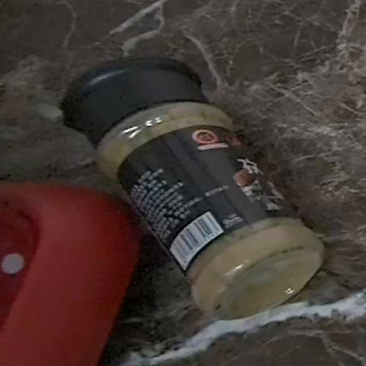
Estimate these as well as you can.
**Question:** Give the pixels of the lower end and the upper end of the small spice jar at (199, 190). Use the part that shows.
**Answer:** (277, 305) and (112, 62)

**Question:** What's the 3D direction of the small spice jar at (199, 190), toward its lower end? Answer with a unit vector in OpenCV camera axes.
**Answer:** x=0.38, y=0.73, z=-0.57

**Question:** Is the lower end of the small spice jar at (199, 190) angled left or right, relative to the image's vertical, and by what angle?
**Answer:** right by 34 deg

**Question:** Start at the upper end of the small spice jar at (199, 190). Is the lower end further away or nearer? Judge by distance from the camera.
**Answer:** nearer

